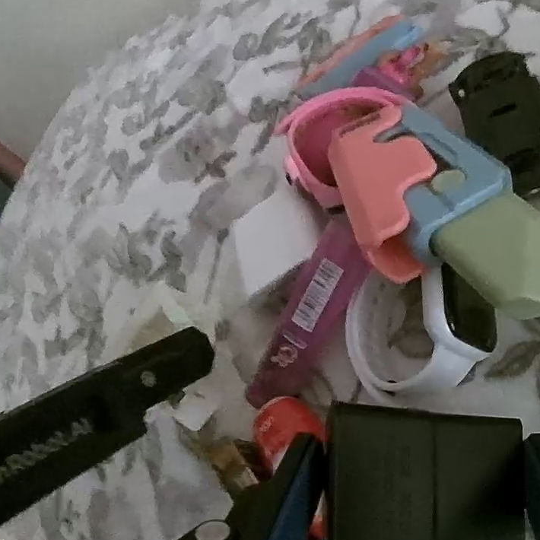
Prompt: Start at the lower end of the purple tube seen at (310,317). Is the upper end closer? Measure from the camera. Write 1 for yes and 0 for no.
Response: 1

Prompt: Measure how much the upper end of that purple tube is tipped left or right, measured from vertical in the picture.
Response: 27° right

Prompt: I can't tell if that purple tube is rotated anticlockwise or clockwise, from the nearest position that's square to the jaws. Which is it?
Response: clockwise

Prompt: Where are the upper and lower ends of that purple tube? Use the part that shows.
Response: (359,225) and (263,411)

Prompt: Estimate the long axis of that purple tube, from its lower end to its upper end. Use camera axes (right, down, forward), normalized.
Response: (0.41, -0.86, -0.32)

